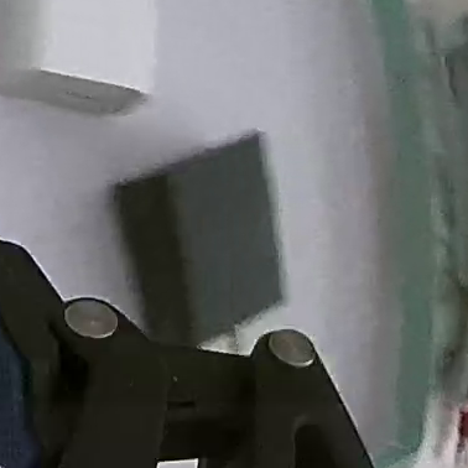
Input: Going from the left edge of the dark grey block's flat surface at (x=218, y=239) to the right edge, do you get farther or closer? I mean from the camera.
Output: Farther
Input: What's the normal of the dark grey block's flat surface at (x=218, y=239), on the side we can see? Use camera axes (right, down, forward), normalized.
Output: [0.58, 0.01, -0.82]
